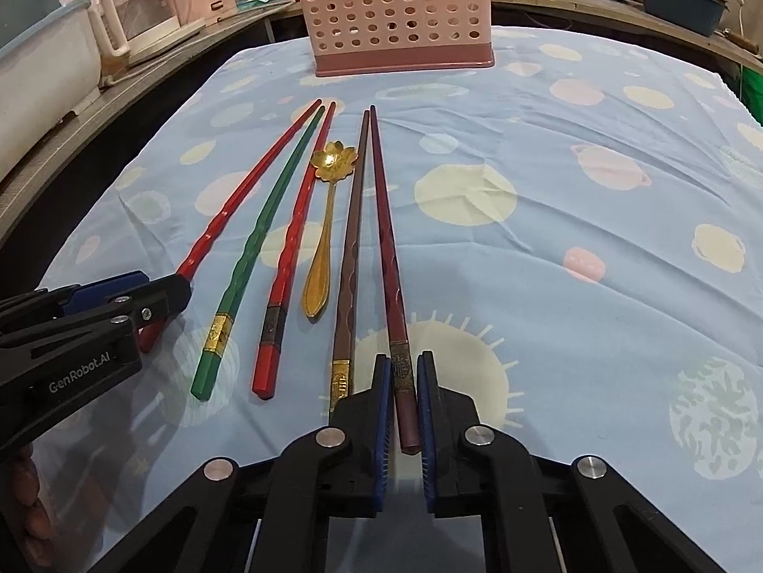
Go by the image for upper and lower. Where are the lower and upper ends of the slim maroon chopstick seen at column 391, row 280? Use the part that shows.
column 412, row 454 and column 372, row 105
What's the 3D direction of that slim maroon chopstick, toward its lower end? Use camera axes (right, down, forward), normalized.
x=0.07, y=0.78, z=-0.62
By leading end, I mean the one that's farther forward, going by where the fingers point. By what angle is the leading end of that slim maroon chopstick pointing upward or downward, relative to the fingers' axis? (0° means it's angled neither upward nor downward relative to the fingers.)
up by 35 degrees
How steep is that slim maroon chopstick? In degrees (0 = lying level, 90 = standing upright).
1 degree
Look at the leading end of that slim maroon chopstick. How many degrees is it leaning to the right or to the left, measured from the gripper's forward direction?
left by 8 degrees
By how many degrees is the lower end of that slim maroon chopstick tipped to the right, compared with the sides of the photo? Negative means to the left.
7
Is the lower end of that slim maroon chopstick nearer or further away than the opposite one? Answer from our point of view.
nearer
